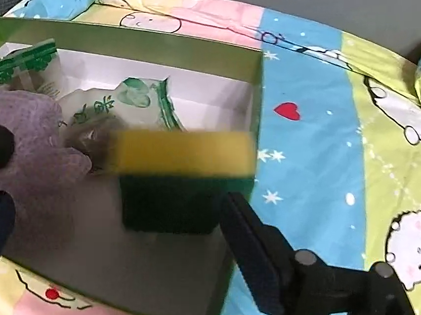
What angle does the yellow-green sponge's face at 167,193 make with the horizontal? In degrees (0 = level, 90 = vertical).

90°

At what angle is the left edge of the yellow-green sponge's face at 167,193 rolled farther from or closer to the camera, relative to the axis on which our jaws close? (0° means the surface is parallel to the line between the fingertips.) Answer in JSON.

{"direction": "farther", "degrees": 9}

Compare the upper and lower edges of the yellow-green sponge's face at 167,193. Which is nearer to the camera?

Upper

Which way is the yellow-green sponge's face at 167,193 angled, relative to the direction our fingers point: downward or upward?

Down

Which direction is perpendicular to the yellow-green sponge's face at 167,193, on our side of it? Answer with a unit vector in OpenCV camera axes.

x=0.04, y=0.81, z=-0.58

